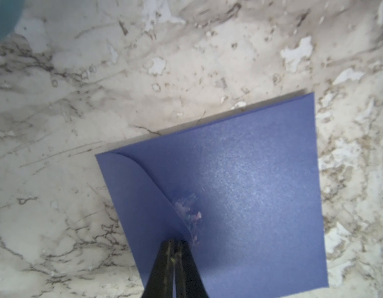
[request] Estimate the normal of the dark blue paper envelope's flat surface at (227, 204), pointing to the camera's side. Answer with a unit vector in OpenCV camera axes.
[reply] (0.13, 0.18, -0.98)
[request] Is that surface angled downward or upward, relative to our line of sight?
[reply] Downward.
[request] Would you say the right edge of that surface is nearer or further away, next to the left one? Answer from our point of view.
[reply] Further away.
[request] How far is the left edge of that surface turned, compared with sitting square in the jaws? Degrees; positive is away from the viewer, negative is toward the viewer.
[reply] -1
